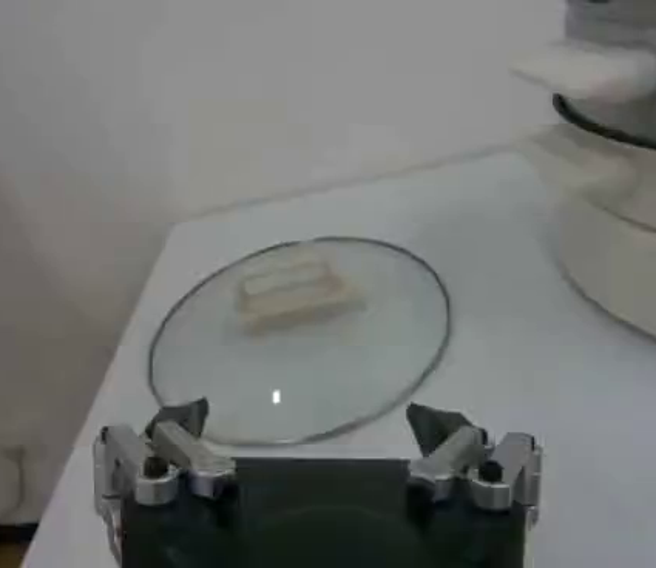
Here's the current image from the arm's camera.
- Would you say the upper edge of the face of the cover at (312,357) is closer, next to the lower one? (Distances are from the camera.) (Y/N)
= N
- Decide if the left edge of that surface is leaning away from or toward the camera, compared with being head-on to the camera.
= Away from the camera.
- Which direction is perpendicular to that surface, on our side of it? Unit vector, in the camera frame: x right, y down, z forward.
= x=-0.19, y=-0.79, z=-0.58
